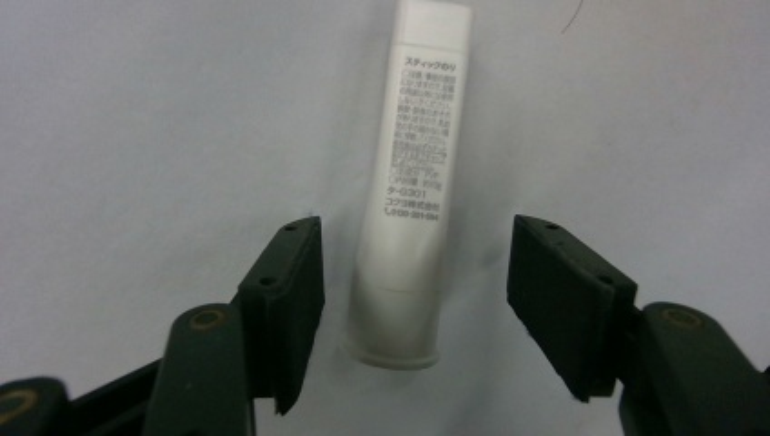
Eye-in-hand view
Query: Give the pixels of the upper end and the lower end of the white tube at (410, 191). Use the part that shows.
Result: (441, 3) and (381, 366)
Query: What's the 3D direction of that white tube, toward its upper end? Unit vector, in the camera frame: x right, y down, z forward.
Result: x=0.16, y=-0.99, z=-0.02
